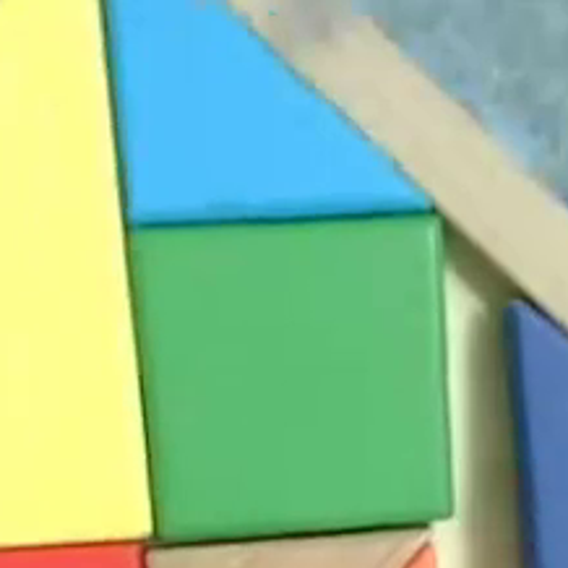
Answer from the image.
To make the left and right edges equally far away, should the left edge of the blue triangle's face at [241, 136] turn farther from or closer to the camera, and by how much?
turn it 1 degree farther from the camera
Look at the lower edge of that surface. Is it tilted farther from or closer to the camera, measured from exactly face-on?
closer
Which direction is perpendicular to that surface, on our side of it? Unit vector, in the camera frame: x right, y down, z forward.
[0.05, -0.10, -0.99]
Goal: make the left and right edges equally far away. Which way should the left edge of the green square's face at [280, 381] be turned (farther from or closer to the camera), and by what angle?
turn it 2 degrees farther from the camera
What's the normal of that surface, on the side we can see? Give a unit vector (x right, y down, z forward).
[0.03, -0.07, -1.00]
